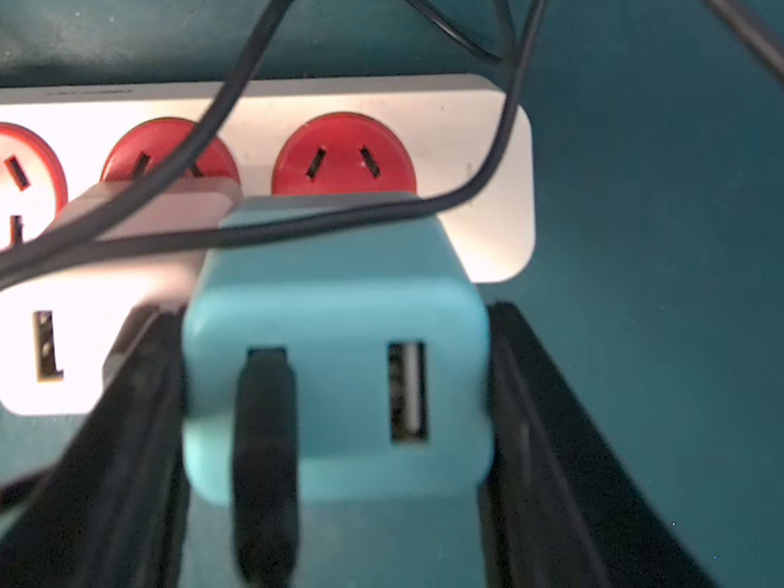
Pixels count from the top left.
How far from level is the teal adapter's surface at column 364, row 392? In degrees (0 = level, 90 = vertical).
5°
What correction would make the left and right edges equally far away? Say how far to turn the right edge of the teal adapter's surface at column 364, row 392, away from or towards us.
turn it towards us by 6°
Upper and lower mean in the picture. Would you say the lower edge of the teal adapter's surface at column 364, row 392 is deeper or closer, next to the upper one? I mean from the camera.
deeper
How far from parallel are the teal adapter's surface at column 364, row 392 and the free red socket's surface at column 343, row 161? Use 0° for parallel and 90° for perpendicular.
3°
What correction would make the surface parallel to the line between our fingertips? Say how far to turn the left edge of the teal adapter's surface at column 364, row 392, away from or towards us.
turn it away from us by 1°
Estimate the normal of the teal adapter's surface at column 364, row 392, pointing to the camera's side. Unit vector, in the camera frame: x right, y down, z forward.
x=0.14, y=0.34, z=-0.93
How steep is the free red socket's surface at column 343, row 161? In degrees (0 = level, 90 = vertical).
2°
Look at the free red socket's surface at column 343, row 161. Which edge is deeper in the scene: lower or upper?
lower
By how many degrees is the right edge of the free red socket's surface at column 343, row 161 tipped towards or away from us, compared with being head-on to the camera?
away by 2°
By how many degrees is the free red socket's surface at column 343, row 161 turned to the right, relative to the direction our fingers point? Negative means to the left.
-1
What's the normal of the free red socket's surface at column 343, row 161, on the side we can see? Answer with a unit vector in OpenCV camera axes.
x=0.10, y=0.37, z=-0.92
